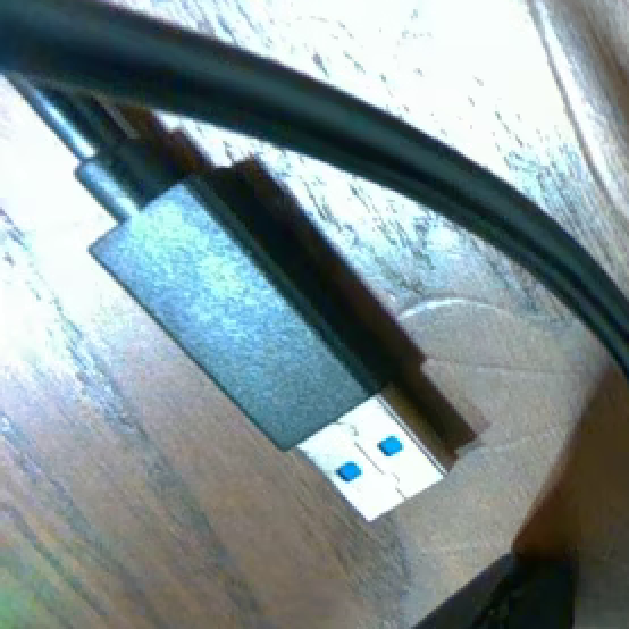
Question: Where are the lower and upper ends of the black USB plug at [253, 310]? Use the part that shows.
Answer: [420, 495] and [38, 73]

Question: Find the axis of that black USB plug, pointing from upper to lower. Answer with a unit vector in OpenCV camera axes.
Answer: [0.61, 0.79, -0.02]

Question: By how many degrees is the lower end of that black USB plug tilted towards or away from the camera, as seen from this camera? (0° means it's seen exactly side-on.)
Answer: 4° towards the camera

